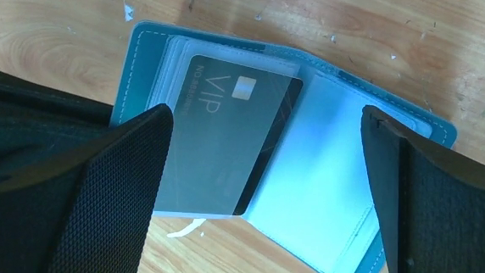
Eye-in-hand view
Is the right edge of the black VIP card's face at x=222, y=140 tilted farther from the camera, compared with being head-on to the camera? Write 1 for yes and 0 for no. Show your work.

Normal (right, down, forward): [0.34, 0.56, -0.75]
Result: 1

